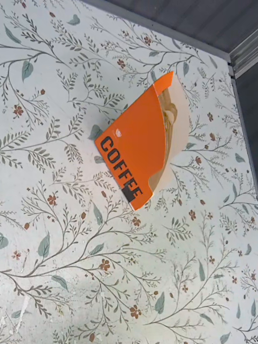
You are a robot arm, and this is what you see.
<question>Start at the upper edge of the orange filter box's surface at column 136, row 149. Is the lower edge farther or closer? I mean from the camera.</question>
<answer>Farther.</answer>
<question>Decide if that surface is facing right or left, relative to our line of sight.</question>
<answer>Left.</answer>
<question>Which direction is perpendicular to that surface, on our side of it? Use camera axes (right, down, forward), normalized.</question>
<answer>(-0.54, 0.35, -0.77)</answer>
